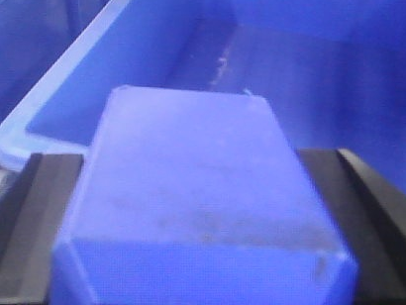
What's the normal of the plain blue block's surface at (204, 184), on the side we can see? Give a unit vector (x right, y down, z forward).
x=0.08, y=-0.86, z=-0.50

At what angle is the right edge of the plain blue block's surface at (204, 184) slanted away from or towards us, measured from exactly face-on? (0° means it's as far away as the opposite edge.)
Away by 8°

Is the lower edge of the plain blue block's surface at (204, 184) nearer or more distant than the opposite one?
Nearer

